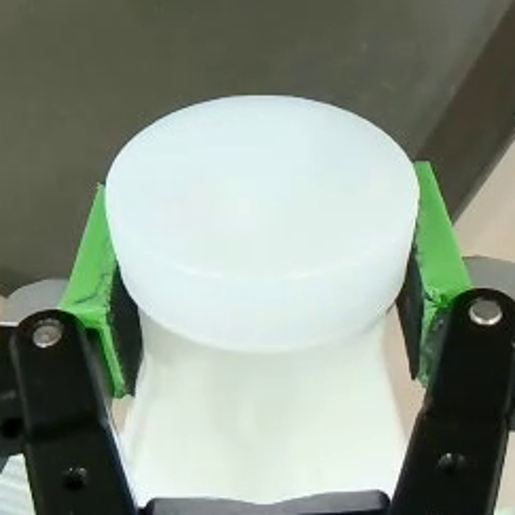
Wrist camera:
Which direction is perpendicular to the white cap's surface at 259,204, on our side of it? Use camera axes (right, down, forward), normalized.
[0.01, -0.69, -0.72]

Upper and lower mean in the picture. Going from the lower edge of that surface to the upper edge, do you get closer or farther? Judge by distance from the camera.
Farther

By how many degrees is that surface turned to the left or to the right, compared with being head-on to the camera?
1° to the right

